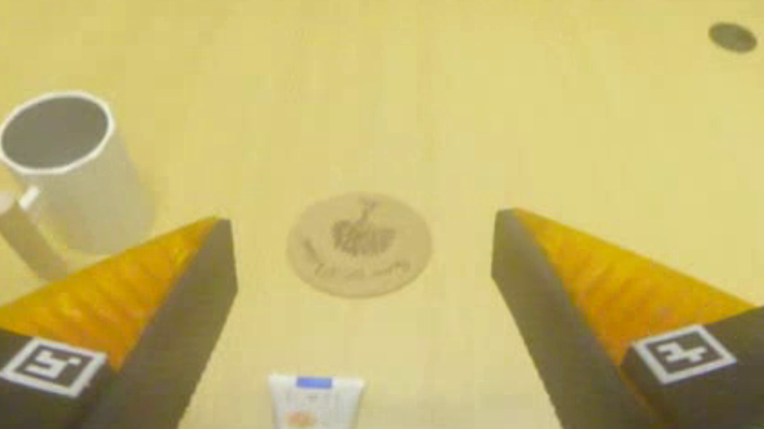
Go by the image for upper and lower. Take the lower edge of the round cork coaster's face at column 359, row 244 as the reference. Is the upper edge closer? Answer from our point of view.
No
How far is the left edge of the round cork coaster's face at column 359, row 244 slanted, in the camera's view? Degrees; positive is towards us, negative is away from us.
2
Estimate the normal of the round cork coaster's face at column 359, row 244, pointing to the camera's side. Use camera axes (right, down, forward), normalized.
x=0.05, y=-0.54, z=-0.84
